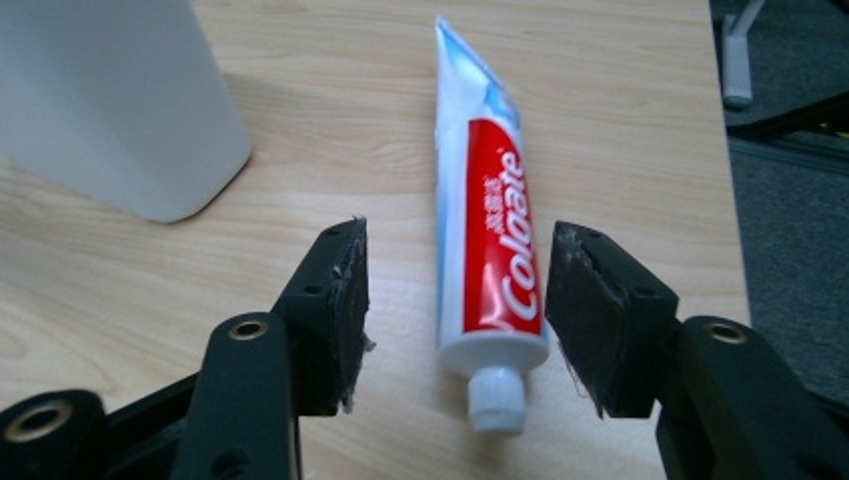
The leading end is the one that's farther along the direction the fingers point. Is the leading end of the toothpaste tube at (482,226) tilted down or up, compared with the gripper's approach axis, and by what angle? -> 38° up
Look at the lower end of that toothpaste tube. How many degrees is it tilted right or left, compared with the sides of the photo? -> 6° right
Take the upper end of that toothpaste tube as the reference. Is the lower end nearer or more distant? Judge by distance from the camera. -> Nearer
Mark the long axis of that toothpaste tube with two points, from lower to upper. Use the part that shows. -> (505,435) and (458,15)
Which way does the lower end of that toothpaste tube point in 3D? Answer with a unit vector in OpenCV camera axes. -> [0.01, 0.83, -0.56]
